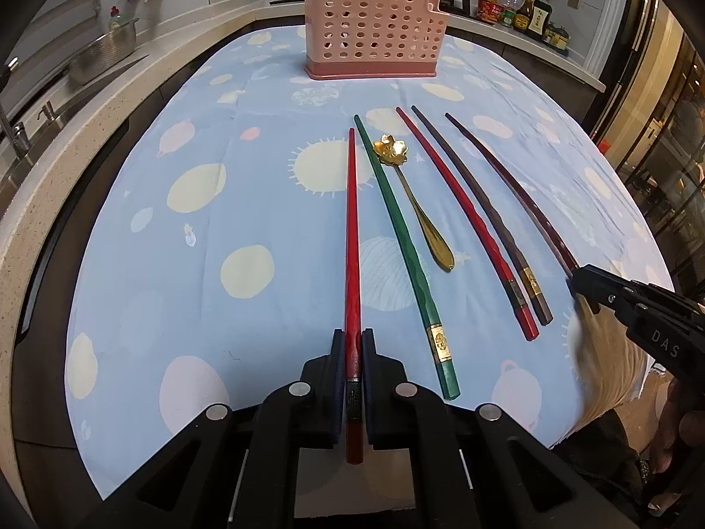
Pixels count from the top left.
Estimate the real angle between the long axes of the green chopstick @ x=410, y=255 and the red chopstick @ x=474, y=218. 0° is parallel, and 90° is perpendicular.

4°.

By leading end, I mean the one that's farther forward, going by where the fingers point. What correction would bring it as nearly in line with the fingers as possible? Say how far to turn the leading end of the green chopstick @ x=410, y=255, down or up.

Turn it 46° down.

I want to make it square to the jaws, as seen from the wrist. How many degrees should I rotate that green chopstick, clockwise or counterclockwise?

Turn it 16° clockwise.

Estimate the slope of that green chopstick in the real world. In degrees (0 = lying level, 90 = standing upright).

1°.

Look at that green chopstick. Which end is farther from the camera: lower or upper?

The upper end.

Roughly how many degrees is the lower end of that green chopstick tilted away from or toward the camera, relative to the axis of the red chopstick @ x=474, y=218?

1° toward the camera.

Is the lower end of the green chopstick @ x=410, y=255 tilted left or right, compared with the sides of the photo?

Right.

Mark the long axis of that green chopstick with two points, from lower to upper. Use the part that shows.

x=453, y=399 and x=355, y=115

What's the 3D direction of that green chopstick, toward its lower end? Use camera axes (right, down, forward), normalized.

(0.20, 0.86, -0.47)

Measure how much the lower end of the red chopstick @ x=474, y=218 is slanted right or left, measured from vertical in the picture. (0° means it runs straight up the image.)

31° right.

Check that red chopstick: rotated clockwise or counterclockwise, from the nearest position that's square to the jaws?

Counterclockwise.

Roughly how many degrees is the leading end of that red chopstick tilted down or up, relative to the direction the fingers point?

46° up.

